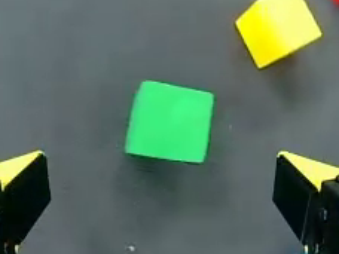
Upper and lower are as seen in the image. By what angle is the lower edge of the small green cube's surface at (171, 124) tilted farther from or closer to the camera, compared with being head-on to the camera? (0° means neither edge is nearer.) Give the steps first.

Normal (right, down, forward): (0.21, -0.07, -0.97)
Result: 5 degrees closer to the camera

